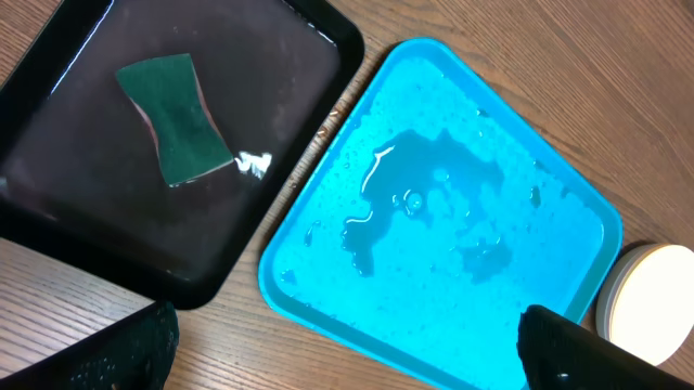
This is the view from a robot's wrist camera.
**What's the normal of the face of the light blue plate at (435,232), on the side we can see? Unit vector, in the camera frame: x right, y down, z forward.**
[0.32, 0.13, -0.94]

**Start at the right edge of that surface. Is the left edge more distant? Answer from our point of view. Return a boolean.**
false

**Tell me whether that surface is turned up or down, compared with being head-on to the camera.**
down

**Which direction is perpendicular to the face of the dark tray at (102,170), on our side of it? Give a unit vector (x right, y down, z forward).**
[0.33, 0.14, -0.93]

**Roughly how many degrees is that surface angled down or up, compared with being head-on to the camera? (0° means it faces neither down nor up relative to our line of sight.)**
5° down

